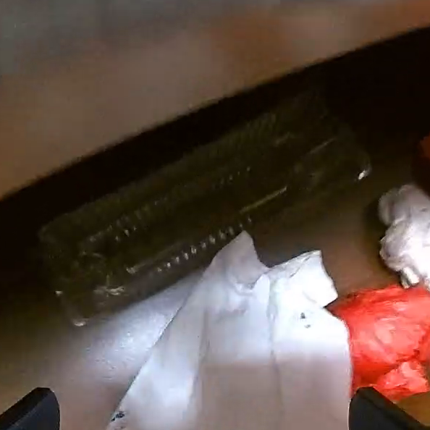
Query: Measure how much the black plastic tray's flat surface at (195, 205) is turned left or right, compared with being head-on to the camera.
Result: right by 2°
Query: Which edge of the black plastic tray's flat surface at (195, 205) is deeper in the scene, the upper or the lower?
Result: the upper edge
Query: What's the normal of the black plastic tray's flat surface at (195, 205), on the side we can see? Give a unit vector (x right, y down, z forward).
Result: [0.08, -0.12, -0.99]
